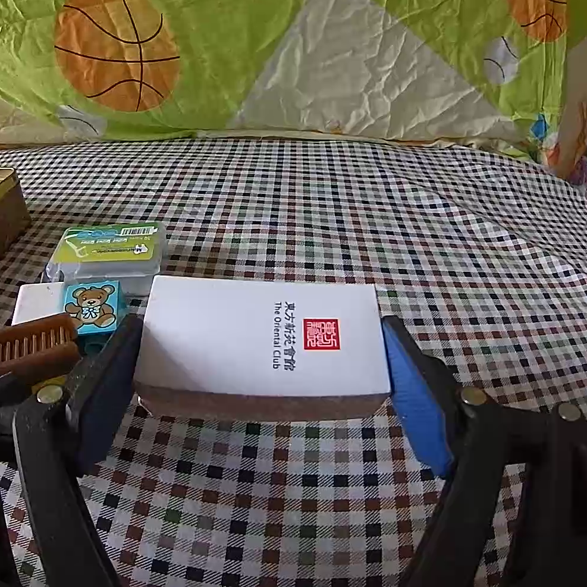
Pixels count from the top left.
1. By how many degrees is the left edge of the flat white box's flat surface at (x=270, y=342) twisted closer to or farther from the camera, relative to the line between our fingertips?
0°.
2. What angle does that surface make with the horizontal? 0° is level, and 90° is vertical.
12°.
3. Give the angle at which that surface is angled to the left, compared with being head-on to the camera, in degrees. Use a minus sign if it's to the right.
-1
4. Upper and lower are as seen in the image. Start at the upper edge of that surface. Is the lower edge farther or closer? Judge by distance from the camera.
Closer.
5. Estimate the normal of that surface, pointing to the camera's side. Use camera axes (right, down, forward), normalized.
x=0.07, y=-0.55, z=-0.83
